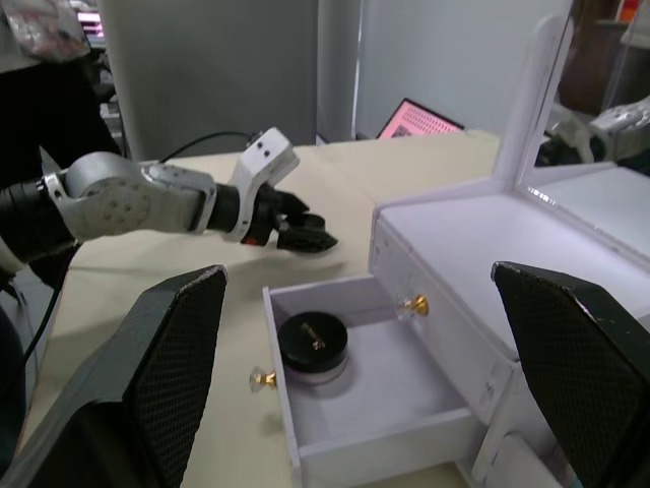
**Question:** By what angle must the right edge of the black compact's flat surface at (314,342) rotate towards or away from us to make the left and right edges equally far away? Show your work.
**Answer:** Normal (right, down, forward): (0.00, -0.80, -0.61)
Result: turn it 1° away from us

